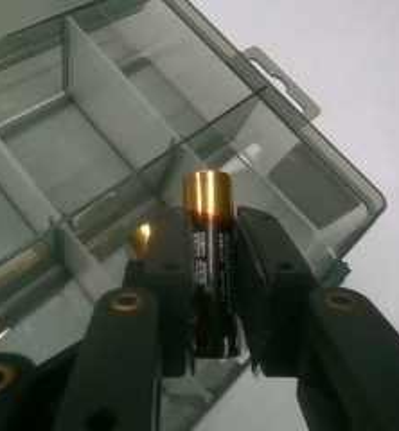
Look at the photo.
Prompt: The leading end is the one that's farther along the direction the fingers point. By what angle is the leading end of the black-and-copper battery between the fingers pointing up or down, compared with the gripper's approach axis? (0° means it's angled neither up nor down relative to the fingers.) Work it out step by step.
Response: Ends: upper (207, 170); lower (217, 356)
Axis, lower to upper (right, down, forward): [-0.05, -0.99, 0.12]
Fingers: [-0.07, -0.30, 0.95]
Result: up by 66°

